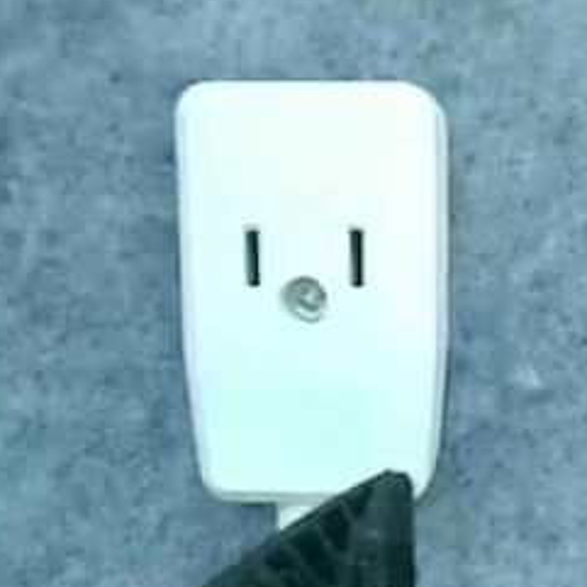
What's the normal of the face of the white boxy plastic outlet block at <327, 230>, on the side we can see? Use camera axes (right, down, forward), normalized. (-0.23, 0.11, -0.97)
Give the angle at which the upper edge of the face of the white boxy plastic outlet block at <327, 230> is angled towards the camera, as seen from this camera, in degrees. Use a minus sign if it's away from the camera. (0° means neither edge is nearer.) 3
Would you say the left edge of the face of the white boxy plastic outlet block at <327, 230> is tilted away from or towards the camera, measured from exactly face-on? Away from the camera.
